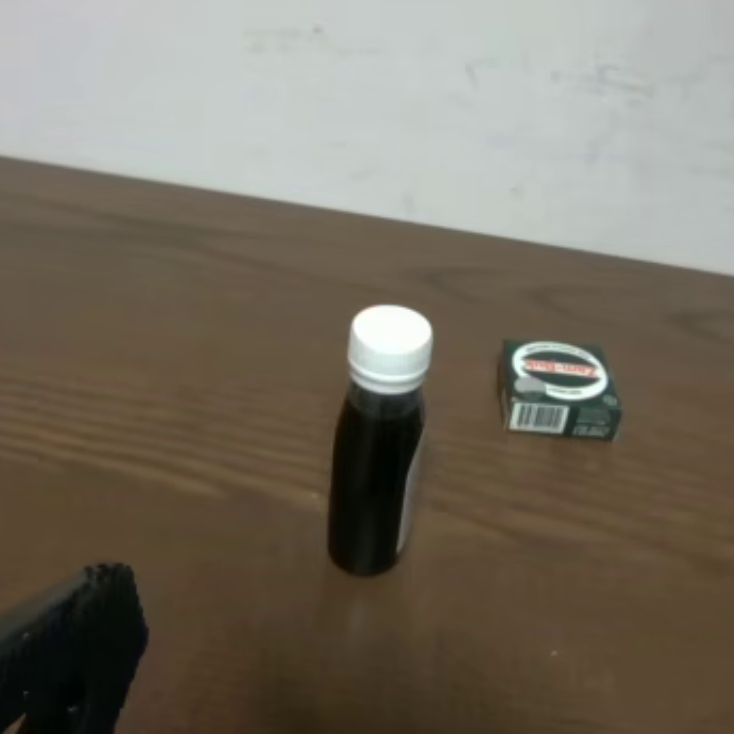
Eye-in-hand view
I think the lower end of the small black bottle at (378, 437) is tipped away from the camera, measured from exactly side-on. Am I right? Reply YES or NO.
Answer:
YES
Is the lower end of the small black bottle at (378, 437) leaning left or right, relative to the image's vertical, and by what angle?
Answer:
Left by 9°.
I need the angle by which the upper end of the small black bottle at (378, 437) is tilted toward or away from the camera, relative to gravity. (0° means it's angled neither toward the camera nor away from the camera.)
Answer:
Away by 7°.
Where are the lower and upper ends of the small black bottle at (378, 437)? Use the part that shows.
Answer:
(356, 574) and (399, 307)
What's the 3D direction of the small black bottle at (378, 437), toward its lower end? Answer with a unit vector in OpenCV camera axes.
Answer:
x=-0.12, y=0.87, z=0.47
